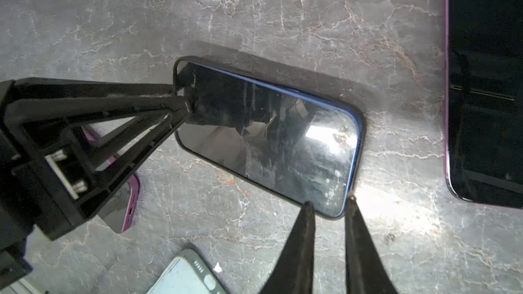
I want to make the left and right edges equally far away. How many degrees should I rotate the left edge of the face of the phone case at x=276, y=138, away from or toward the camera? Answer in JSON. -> {"turn": "toward", "degrees": 35}
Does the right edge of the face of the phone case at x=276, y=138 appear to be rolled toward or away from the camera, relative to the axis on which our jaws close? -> Toward
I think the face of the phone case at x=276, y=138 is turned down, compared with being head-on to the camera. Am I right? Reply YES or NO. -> YES
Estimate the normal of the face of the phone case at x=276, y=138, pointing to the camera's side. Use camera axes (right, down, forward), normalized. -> (-0.58, 0.37, -0.73)
